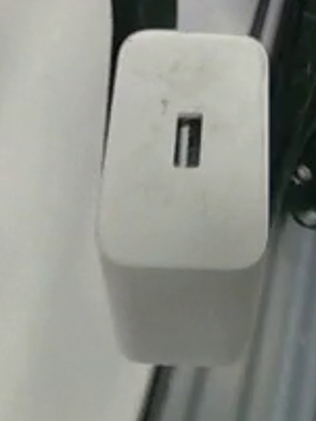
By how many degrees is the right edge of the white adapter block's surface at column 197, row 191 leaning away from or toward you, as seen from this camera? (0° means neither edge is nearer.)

0°

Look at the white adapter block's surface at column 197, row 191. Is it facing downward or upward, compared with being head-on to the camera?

upward

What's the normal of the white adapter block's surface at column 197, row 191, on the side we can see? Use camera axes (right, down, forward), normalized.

[-0.04, -0.45, -0.89]

